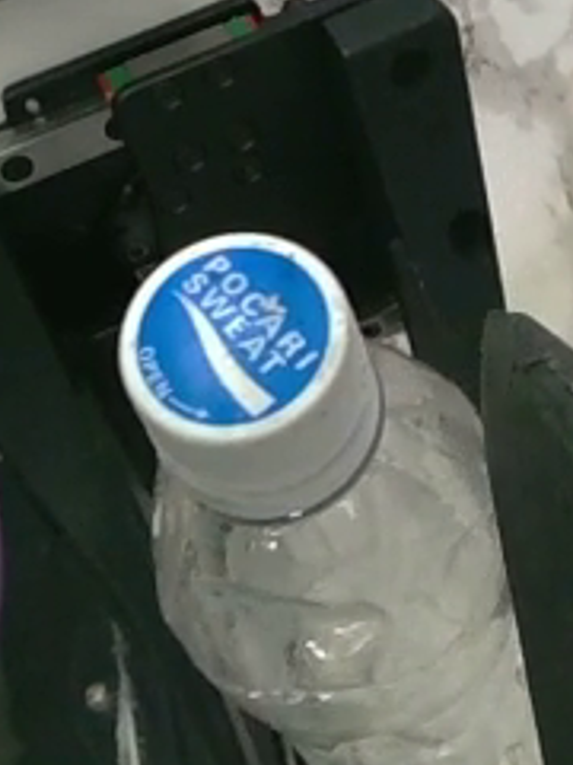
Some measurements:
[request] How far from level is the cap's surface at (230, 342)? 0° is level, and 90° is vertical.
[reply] 17°
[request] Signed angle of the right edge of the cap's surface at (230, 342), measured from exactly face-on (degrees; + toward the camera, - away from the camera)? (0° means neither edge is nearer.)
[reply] 14
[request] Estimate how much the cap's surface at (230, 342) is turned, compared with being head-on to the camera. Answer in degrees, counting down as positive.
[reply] -18
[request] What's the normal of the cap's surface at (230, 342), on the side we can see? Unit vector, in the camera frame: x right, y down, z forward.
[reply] x=-0.19, y=-0.26, z=-0.95
